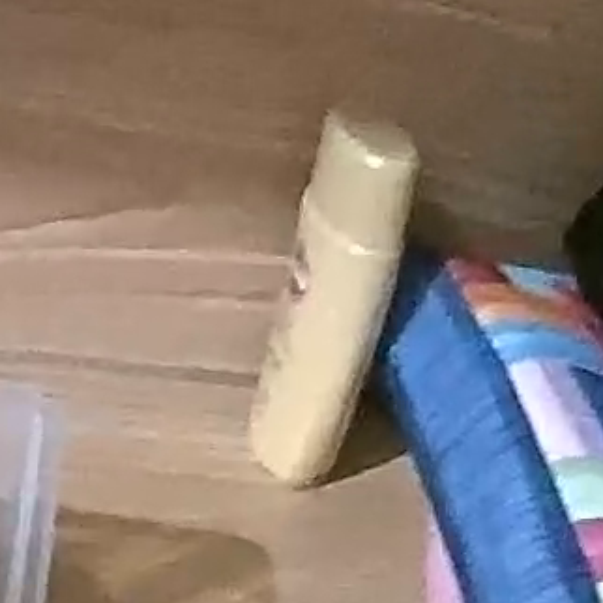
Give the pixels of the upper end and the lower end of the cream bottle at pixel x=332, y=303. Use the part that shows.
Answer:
x=376, y=119 and x=278, y=484
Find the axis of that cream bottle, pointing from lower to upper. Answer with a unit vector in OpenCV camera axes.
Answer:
[0.24, -0.86, -0.46]
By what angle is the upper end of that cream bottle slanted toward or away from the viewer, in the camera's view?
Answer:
28° toward the viewer
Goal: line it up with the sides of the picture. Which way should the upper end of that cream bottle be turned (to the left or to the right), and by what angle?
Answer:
Turn it 15° to the left
